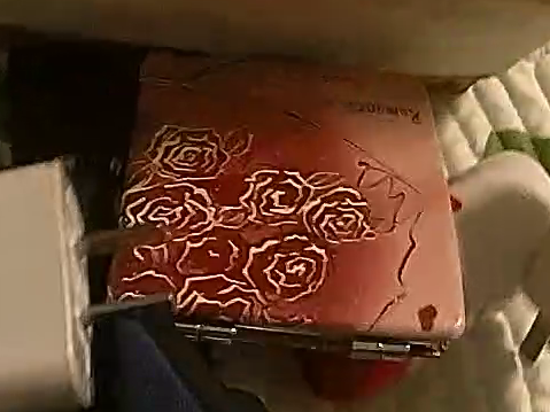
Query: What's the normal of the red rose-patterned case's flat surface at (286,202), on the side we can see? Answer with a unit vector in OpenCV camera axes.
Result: [0.22, -0.55, -0.80]
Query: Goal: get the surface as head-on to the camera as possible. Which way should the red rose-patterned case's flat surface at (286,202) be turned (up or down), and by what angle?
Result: Turn it down by 35°
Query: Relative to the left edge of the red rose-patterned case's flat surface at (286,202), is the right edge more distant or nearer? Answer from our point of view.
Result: More distant
